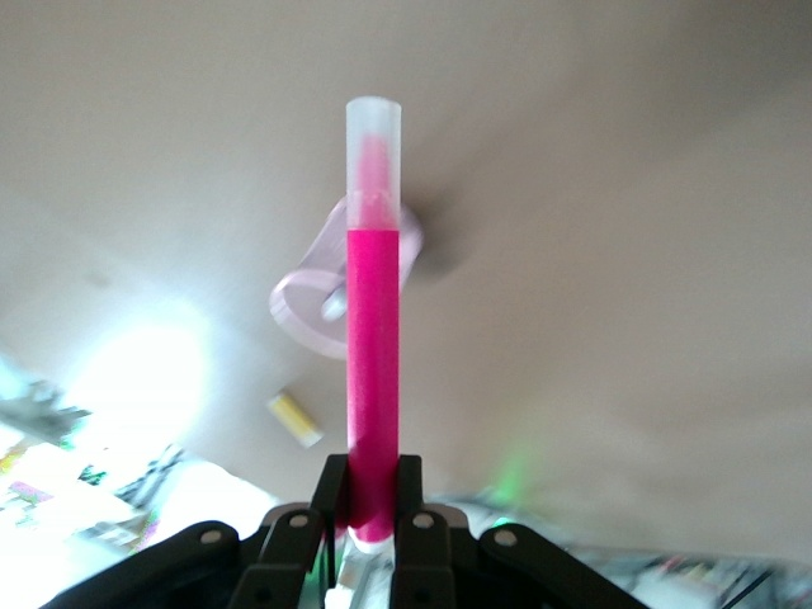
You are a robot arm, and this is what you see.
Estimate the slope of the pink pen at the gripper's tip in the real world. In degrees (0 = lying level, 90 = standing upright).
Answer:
42 degrees
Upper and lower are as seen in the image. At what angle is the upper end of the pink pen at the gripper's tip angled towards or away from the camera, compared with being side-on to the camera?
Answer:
towards by 10 degrees
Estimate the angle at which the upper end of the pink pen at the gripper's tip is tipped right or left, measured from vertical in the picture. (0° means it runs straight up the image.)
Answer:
0 degrees
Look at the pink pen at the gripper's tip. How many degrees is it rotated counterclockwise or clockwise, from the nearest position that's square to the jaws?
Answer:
clockwise by 1 degree
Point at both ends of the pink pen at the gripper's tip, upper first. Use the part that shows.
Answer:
(373, 98) and (374, 549)
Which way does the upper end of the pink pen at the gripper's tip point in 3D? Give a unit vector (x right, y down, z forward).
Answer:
(0.01, -0.99, -0.11)
